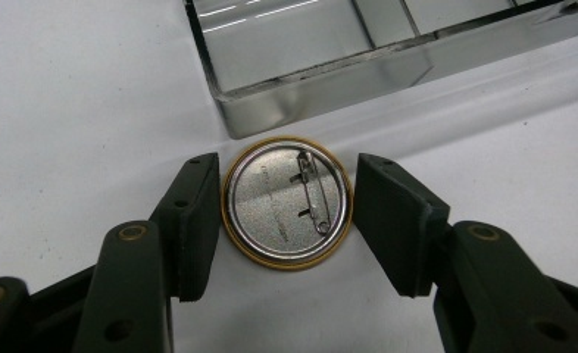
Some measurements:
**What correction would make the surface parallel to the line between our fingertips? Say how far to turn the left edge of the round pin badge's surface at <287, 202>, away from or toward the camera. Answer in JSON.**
{"turn": "none", "degrees": 0}

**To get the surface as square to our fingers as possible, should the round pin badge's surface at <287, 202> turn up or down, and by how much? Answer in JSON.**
{"turn": "down", "degrees": 28}

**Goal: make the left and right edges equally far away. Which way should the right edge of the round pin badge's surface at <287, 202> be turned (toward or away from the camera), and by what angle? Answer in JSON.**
{"turn": "toward", "degrees": 4}

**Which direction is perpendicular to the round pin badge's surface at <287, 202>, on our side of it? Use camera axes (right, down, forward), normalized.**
[0.07, -0.18, -0.98]

